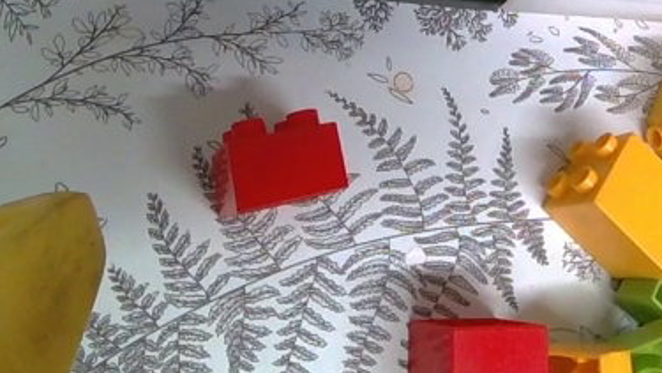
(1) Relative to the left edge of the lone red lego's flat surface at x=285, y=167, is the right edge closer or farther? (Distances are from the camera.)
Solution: farther
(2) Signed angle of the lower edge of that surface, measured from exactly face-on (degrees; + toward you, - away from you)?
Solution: 7
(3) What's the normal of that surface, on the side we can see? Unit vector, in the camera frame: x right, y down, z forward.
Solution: (0.24, -0.09, -0.97)
